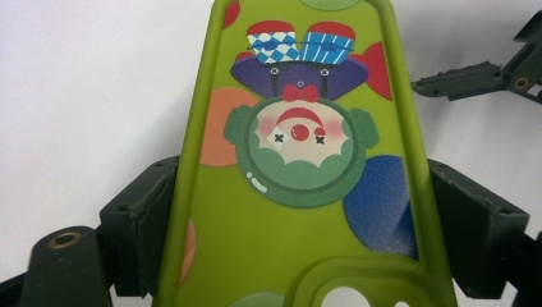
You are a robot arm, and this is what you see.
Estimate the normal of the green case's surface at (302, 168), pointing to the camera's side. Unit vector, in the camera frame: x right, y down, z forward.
(0.00, -0.42, -0.91)
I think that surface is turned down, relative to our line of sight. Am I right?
No.
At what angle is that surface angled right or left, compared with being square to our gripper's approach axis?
0 degrees.
